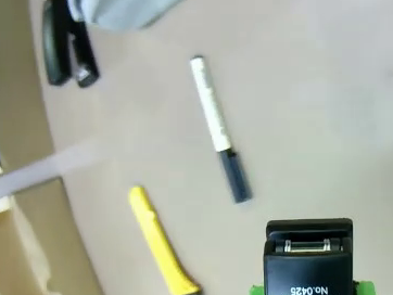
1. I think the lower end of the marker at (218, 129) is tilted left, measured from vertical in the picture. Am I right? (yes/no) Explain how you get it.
Ends: lower (243, 201); upper (194, 57)
Result: no
